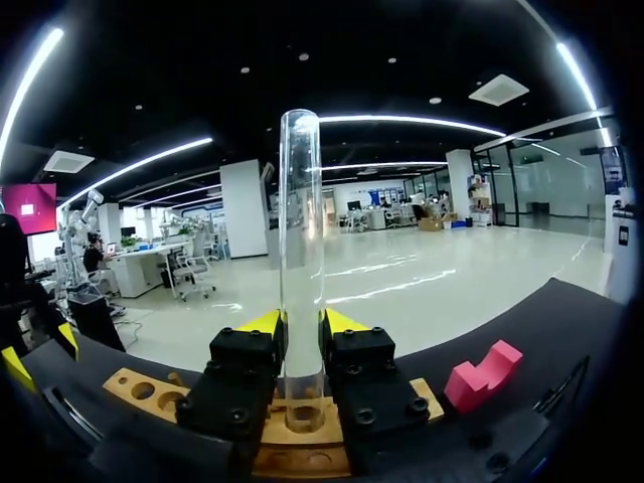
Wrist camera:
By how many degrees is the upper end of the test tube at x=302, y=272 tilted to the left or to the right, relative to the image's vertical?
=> to the left by 2°
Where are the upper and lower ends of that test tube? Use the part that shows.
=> x=299, y=110 and x=308, y=432
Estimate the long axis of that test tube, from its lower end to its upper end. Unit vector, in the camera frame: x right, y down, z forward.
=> [-0.03, -1.00, 0.02]
